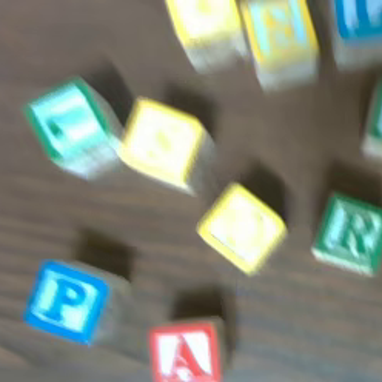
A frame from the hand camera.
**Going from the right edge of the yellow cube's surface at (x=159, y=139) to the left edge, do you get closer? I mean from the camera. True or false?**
false

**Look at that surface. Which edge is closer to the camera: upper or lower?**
the lower edge

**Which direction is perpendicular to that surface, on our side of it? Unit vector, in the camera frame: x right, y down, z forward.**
[-0.18, -0.13, -0.98]

